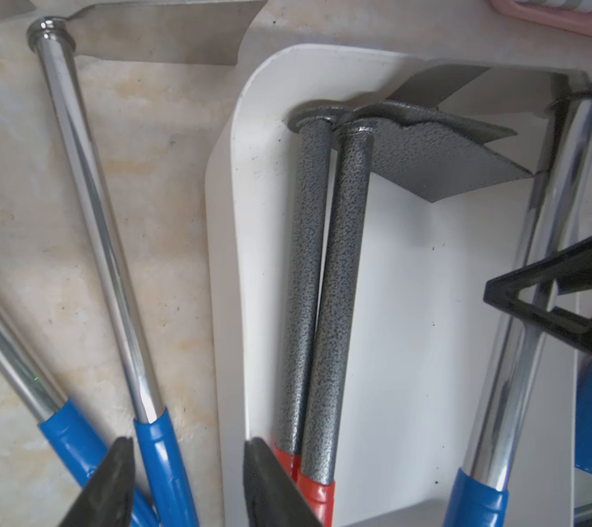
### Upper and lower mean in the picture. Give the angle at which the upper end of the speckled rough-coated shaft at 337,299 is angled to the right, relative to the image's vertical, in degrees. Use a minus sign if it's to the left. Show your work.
Ends: upper 359,119; lower 313,481
Result: 7

